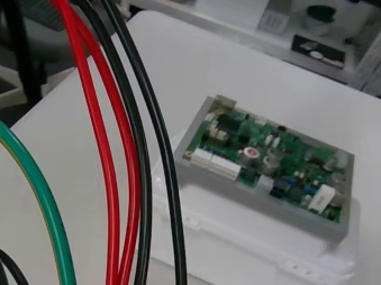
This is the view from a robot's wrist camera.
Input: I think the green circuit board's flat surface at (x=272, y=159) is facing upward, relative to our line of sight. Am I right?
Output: yep
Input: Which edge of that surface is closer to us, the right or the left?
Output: left
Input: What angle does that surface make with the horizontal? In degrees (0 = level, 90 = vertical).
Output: 3°
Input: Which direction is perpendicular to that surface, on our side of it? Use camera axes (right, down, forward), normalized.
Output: x=0.23, y=-0.83, z=-0.51
